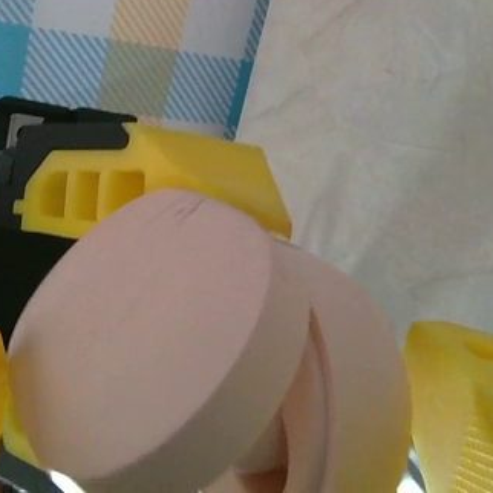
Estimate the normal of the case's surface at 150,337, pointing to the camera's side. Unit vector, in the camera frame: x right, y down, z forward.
(-0.49, -0.52, -0.71)
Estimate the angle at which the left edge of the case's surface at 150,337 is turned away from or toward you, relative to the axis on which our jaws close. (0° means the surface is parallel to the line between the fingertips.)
32 degrees away from me.
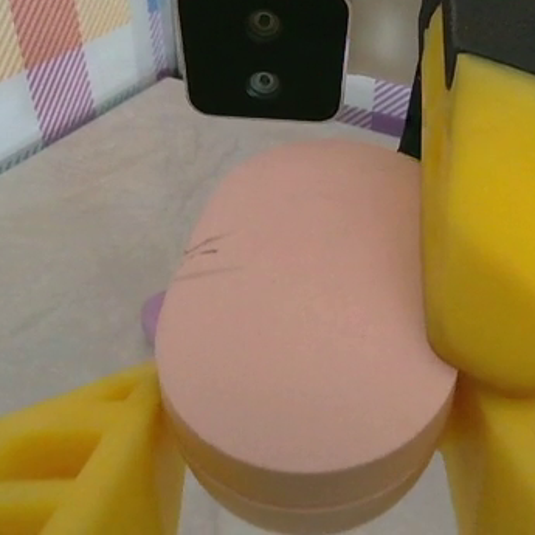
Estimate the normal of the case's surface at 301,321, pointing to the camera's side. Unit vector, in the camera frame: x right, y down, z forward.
(-0.07, -0.57, -0.82)
